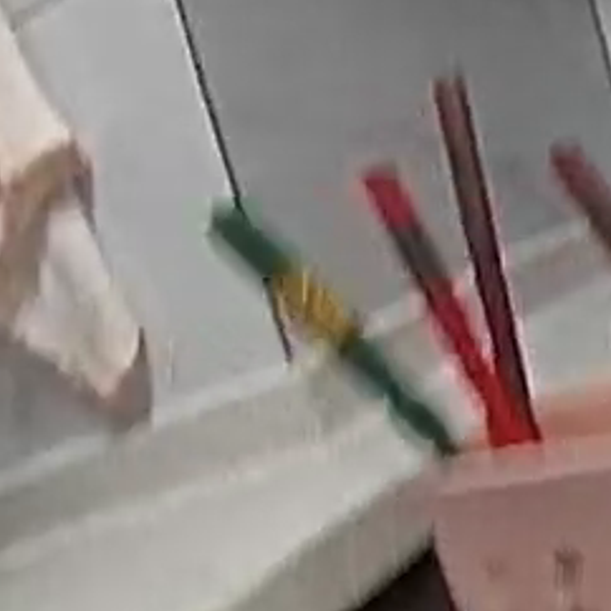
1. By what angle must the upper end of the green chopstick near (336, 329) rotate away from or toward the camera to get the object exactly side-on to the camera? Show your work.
Ends: upper (216, 207); lower (456, 454)
Axis, lower to upper (right, down, forward): x=-0.67, y=-0.72, z=-0.17
Result: Turn it 11° away from the camera
